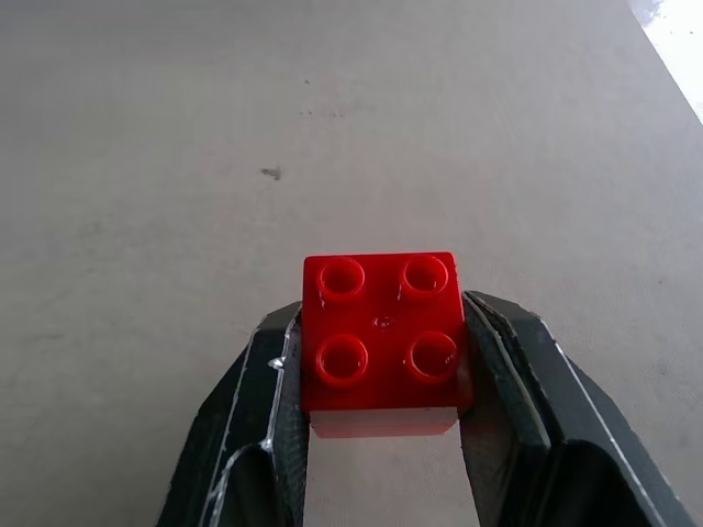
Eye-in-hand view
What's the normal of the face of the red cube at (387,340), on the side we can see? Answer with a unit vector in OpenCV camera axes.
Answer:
x=-0.06, y=-0.43, z=-0.90
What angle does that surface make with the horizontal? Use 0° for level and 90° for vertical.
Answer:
4°
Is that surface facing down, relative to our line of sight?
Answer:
No
